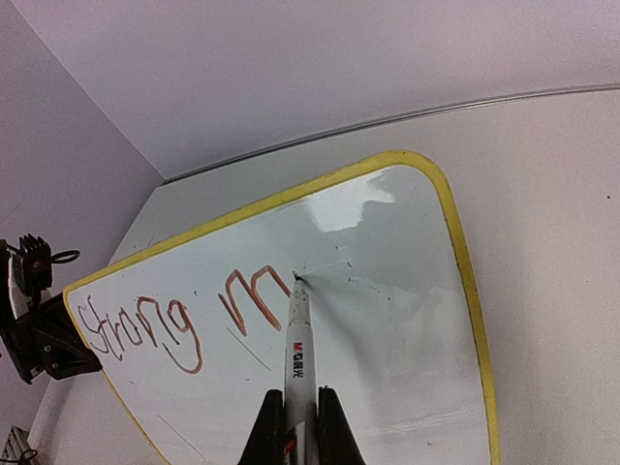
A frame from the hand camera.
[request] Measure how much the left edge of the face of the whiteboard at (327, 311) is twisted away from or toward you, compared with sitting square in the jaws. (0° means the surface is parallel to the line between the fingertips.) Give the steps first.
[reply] Normal (right, down, forward): [-0.30, 0.28, -0.91]
Line between the fingertips: [1.00, -0.01, 0.02]
Result: 19° away from me
